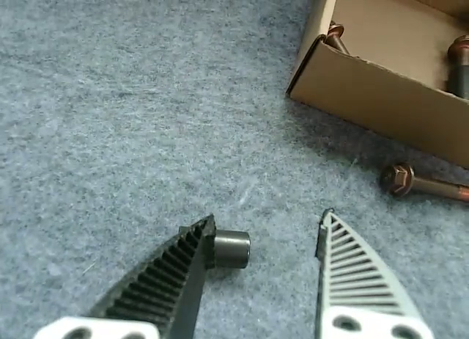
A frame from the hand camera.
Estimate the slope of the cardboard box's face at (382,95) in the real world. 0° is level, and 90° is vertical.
89 degrees

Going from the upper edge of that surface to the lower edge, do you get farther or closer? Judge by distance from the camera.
farther

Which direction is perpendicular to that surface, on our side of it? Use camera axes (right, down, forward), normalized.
x=-0.31, y=0.85, z=-0.43

